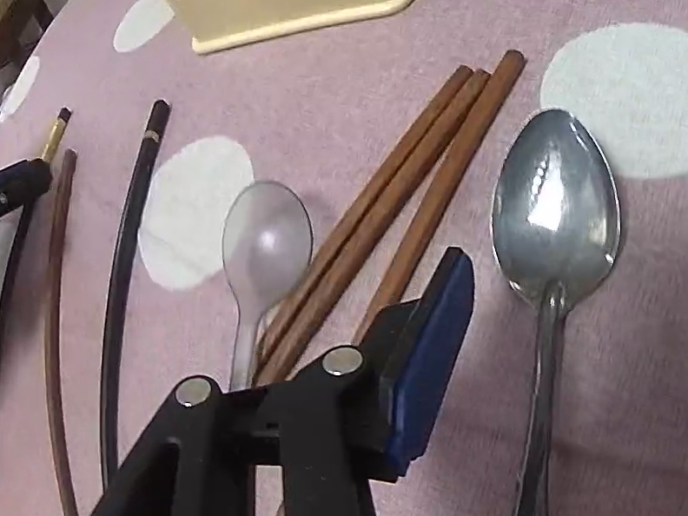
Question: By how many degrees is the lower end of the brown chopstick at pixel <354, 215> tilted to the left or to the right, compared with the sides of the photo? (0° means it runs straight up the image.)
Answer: 36° left

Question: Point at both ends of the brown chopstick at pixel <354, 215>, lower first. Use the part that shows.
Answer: <252, 368> and <468, 66>

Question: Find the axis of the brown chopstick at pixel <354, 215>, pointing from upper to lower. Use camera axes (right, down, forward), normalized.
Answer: [-0.58, 0.81, -0.05]

